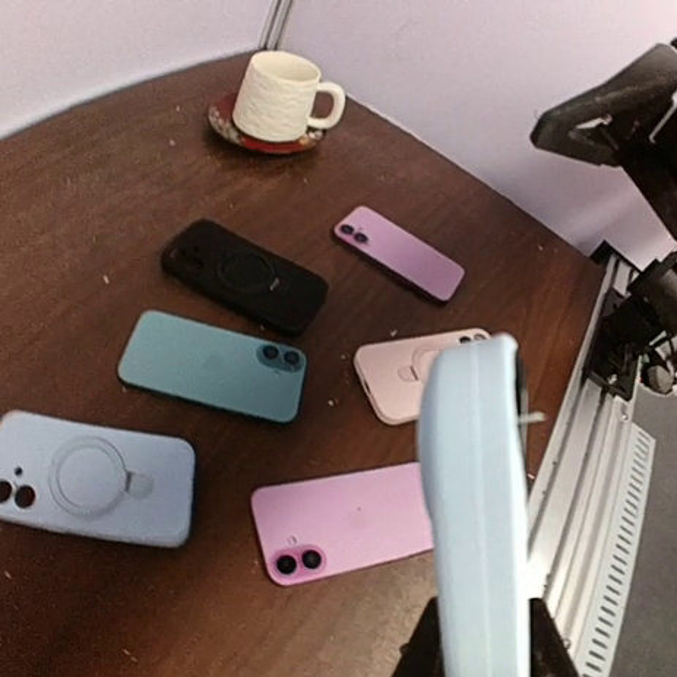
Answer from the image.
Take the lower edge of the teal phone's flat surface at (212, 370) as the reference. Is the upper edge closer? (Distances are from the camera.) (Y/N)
N

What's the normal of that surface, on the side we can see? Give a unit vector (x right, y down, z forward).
[0.25, -0.59, -0.77]

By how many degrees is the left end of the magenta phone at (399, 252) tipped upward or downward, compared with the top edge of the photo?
32° up

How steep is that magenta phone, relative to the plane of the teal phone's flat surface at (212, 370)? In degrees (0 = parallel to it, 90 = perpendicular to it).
0°

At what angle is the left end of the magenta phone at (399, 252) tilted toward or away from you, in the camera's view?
6° away

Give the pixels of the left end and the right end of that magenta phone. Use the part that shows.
(341, 217) and (457, 288)

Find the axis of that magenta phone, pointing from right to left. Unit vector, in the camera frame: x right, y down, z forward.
[-0.84, -0.52, 0.12]

